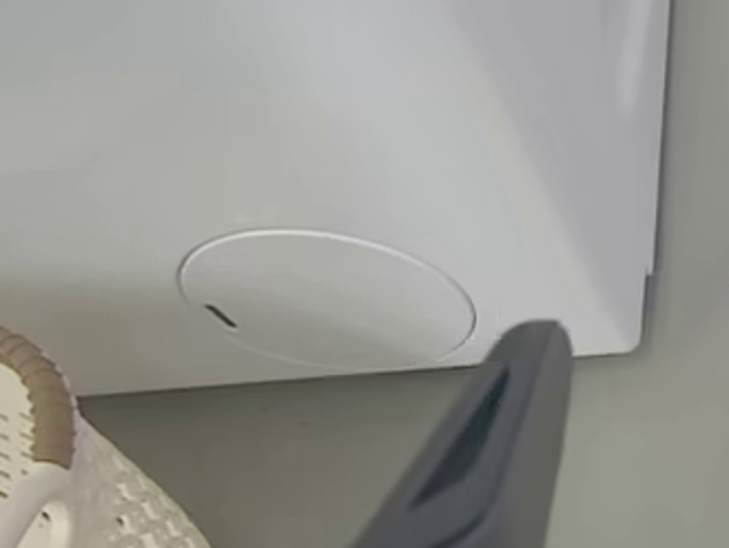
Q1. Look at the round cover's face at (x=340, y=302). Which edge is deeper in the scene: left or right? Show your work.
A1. Normal (right, down, forward): x=-0.17, y=0.87, z=-0.47
Result: the left edge

